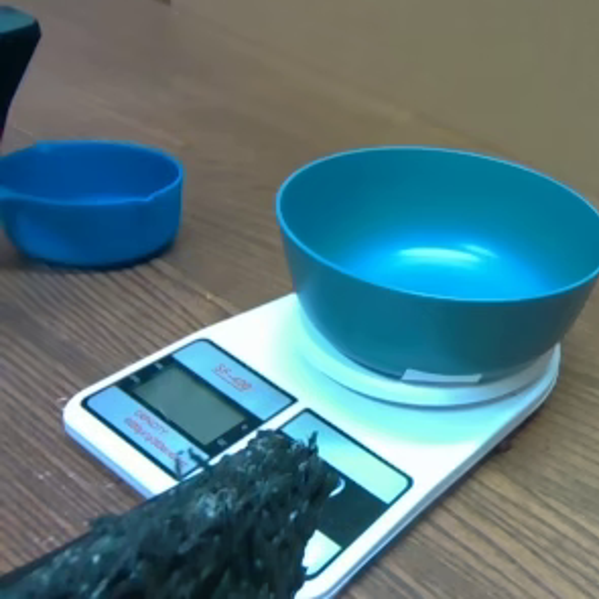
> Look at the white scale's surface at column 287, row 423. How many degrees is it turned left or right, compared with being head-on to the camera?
left by 7°
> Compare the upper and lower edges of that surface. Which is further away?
the upper edge
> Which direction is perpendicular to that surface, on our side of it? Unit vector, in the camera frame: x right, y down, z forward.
(-0.06, -0.78, -0.62)
